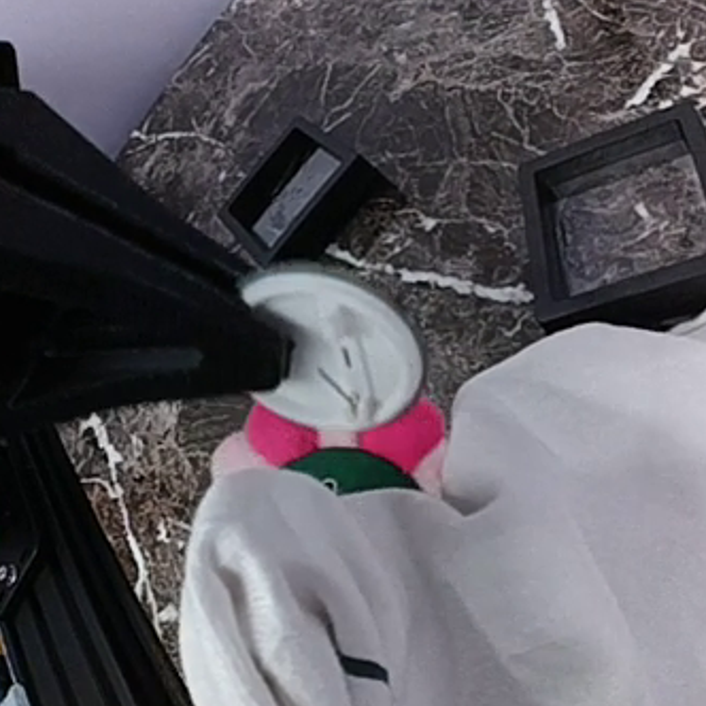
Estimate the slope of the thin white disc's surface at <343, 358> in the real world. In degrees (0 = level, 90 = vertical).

61 degrees

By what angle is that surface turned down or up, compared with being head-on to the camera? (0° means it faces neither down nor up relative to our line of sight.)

35 degrees down

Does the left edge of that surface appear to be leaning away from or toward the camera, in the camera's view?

Away

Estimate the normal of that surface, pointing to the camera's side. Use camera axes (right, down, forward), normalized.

(-0.24, 0.54, -0.80)

